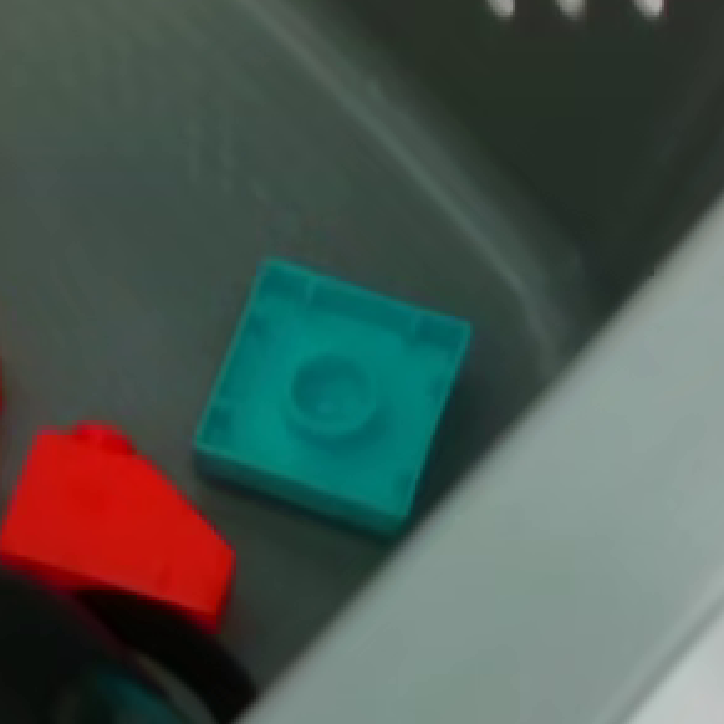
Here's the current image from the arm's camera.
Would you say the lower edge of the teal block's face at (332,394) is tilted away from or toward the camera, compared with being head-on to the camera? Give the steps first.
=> Normal (right, down, forward): [0.08, -0.47, -0.88]
Result: Toward the camera
